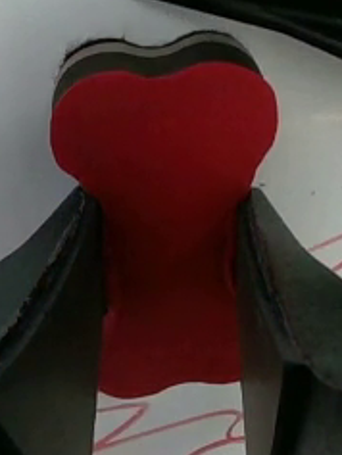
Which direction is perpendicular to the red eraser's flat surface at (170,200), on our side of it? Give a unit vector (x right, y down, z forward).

(0.05, 0.52, -0.86)

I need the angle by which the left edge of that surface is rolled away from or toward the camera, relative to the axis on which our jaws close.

6 deg toward the camera.

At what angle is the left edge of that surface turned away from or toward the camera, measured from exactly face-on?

3 deg toward the camera.

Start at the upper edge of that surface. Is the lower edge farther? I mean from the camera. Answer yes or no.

Yes.

